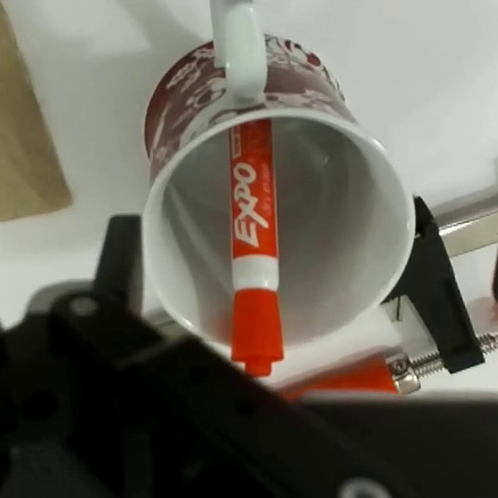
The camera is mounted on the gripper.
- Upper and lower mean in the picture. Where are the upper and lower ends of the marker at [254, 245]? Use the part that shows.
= [249, 120] and [258, 376]
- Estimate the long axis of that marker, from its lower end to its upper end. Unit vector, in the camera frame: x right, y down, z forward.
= x=-0.03, y=-0.96, z=0.27
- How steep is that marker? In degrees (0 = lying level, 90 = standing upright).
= 48°
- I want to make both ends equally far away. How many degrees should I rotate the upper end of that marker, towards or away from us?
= turn it towards us by 17°
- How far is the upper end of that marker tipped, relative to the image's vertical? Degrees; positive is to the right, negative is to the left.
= -2
